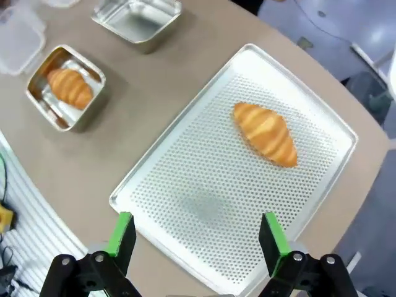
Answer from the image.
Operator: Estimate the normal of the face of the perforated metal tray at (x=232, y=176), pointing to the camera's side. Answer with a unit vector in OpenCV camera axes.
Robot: [-0.02, -0.16, -0.99]
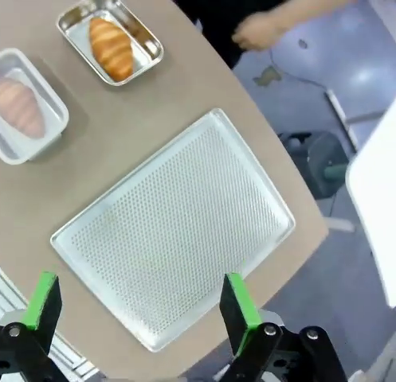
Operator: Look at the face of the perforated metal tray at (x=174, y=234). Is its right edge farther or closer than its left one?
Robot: farther
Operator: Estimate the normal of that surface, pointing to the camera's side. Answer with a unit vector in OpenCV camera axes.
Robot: [0.34, -0.01, -0.94]
